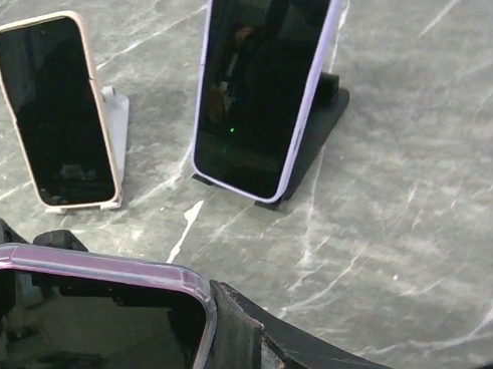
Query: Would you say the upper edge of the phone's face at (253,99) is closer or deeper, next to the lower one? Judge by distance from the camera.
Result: Closer.
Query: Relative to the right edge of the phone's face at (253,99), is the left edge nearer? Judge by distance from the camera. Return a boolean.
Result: False
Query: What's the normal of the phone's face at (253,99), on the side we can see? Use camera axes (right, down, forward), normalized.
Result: [-0.46, 0.44, -0.77]
